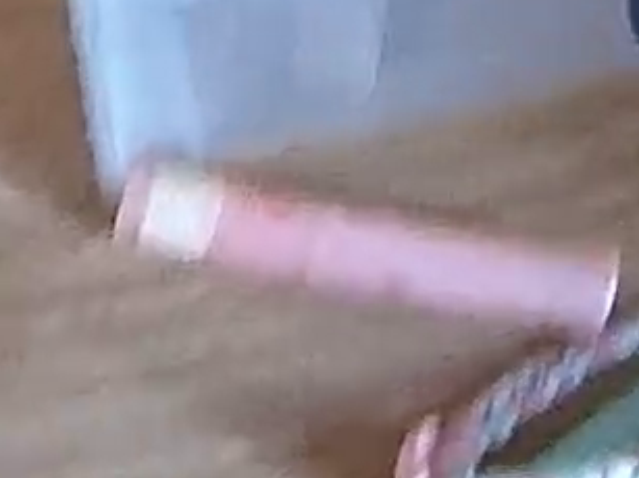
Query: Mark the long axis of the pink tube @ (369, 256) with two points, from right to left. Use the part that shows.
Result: (620, 302) and (122, 192)
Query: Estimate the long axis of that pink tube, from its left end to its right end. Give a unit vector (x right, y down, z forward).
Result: x=0.97, y=0.25, z=0.02
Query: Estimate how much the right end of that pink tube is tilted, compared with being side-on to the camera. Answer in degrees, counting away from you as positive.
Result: 3
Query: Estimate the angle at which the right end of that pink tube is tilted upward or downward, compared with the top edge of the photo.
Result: Down by 12 deg.
